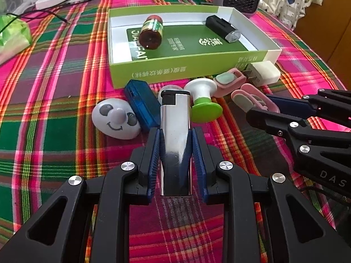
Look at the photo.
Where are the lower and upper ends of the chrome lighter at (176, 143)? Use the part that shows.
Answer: (176, 196) and (176, 89)
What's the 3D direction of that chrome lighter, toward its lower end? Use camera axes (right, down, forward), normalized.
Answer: x=-0.01, y=0.98, z=-0.18
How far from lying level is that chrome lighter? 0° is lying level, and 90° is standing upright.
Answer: 18 degrees
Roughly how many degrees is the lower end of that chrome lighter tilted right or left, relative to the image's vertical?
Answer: 0 degrees
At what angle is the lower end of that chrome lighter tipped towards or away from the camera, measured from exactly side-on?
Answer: 7 degrees towards the camera
